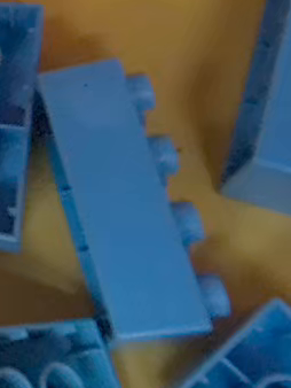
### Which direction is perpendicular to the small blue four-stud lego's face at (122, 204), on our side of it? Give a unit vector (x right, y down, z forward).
[0.09, -0.25, -0.96]

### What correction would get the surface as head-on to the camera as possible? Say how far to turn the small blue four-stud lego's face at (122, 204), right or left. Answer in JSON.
{"turn": "left", "degrees": 4}

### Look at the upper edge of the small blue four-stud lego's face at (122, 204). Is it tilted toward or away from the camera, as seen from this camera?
away

